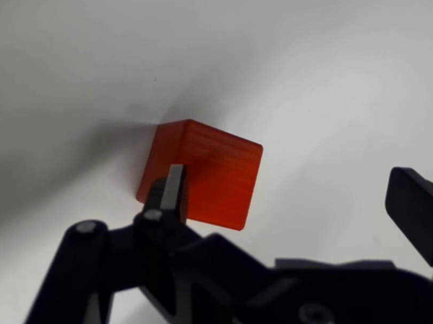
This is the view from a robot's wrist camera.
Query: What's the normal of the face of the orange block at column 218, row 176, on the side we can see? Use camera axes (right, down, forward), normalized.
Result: x=0.44, y=0.11, z=-0.89
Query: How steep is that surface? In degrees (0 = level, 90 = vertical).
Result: 4 deg
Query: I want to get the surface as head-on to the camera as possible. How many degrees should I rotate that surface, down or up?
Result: turn it up by 9 deg
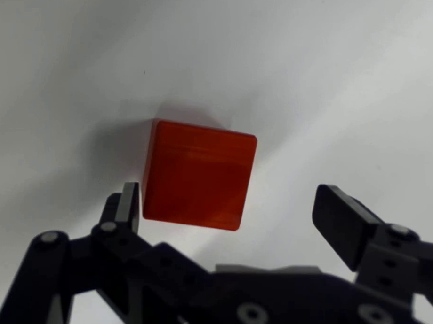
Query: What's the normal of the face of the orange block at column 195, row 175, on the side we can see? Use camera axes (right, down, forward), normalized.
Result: x=0.21, y=0.20, z=-0.96
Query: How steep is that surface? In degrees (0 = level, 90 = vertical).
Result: 2 deg
